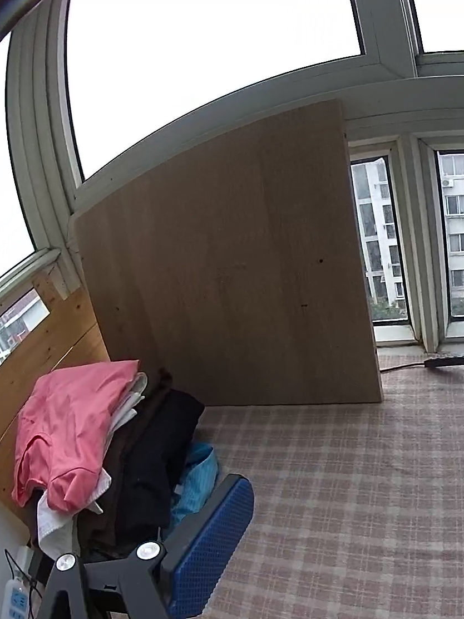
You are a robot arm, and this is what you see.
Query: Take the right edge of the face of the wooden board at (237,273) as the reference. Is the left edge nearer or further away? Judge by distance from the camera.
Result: further away
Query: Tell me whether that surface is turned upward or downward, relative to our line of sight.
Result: downward
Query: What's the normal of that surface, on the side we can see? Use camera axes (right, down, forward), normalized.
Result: [-0.51, 0.32, -0.80]
